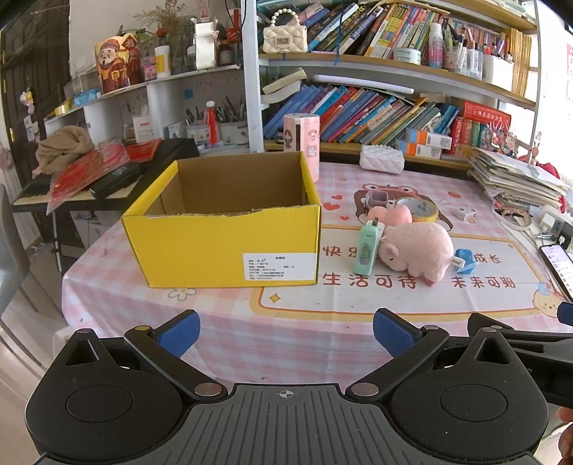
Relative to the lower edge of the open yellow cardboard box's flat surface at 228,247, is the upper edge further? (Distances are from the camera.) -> No.
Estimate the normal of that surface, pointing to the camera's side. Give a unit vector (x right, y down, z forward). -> (0.03, 0.54, -0.84)
